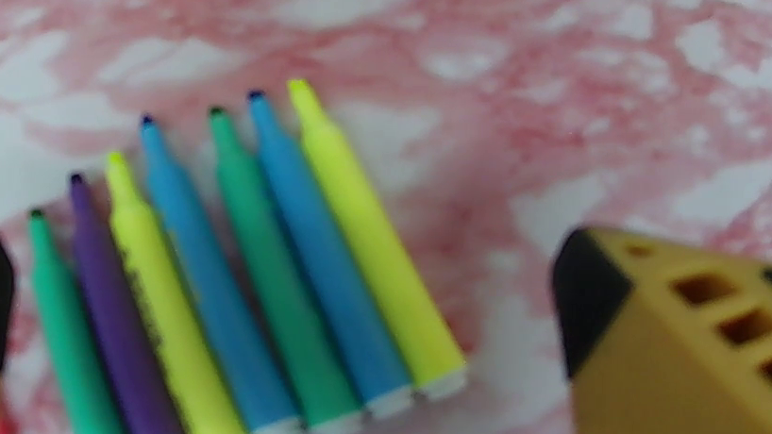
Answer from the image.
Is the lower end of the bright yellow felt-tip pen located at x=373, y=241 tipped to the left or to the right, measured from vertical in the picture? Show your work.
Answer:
Ends: lower x=451, y=394; upper x=294, y=79
Result: Right.
